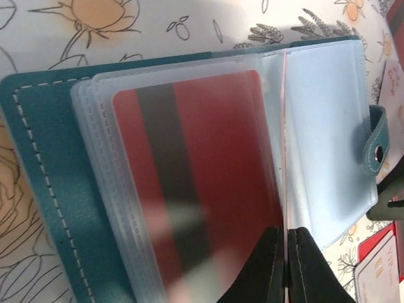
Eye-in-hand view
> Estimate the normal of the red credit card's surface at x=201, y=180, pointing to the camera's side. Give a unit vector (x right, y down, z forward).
[0.51, 0.12, -0.85]
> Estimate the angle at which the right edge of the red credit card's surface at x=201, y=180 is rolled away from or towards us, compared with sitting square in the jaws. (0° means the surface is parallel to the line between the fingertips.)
46 deg away
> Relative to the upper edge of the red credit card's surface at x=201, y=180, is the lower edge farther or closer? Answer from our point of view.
farther
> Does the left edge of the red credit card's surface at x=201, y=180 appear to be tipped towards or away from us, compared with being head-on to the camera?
towards
